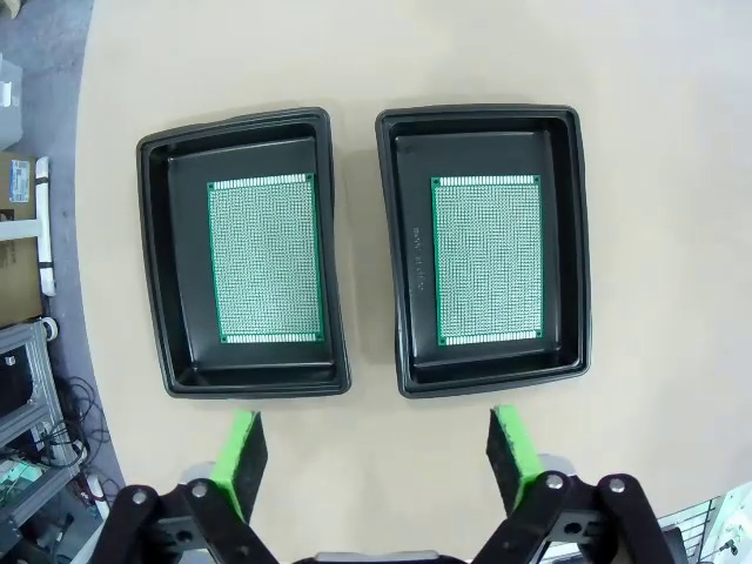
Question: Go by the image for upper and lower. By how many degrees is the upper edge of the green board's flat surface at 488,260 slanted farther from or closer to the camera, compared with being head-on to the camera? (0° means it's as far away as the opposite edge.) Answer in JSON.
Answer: {"direction": "closer", "degrees": 6}

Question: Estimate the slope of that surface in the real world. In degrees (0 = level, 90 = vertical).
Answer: 1°

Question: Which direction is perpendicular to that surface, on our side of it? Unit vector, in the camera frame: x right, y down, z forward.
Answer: [-0.02, 0.15, -0.99]

